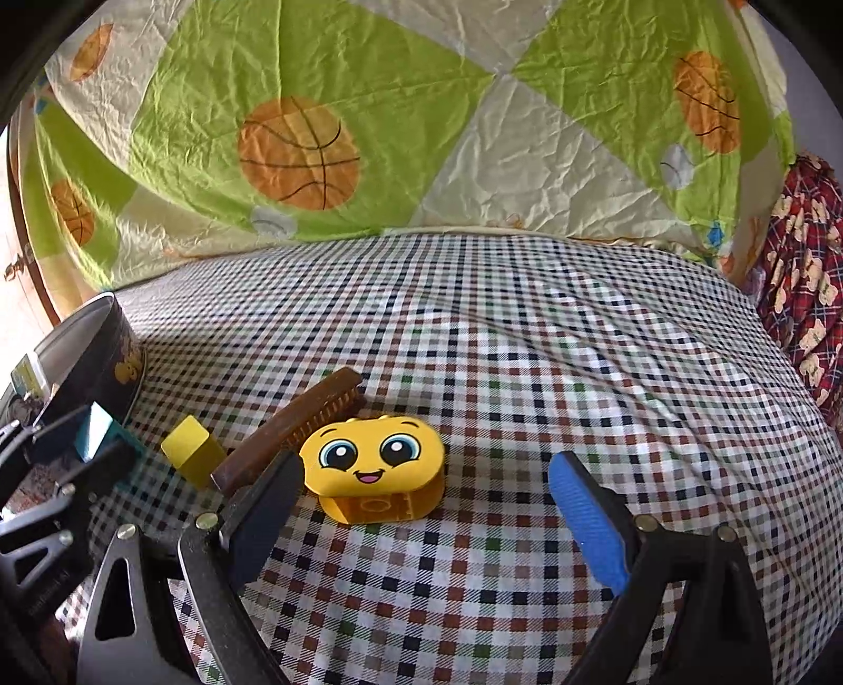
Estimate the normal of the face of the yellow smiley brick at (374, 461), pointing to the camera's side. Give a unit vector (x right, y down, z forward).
x=-0.05, y=-0.78, z=-0.62
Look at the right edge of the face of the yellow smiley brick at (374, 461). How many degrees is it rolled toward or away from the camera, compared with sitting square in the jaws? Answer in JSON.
{"direction": "toward", "degrees": 3}
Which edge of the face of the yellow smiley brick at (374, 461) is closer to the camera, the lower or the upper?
The lower edge.
